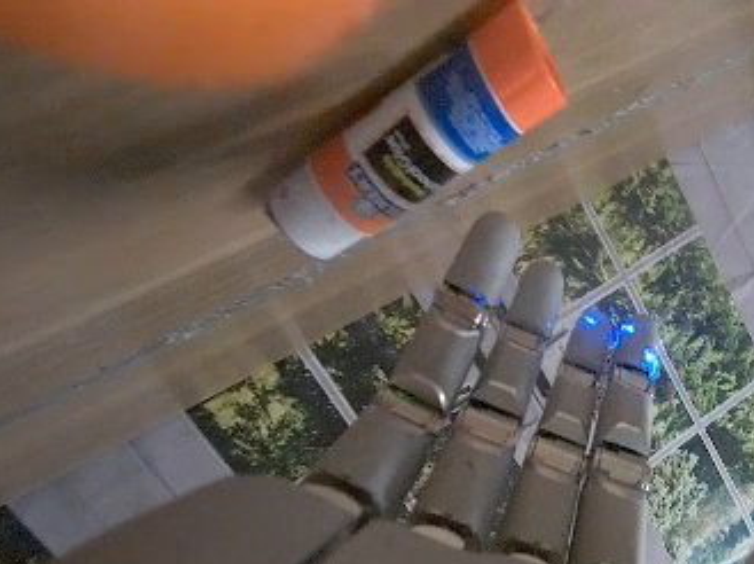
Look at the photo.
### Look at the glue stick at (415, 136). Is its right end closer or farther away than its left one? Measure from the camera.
closer

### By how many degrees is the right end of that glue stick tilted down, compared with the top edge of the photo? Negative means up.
-34

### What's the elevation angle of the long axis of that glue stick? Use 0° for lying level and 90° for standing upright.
2 degrees

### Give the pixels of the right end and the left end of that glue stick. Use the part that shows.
(546, 47) and (280, 228)

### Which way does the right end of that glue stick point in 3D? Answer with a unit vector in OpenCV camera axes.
x=0.71, y=-0.44, z=-0.55

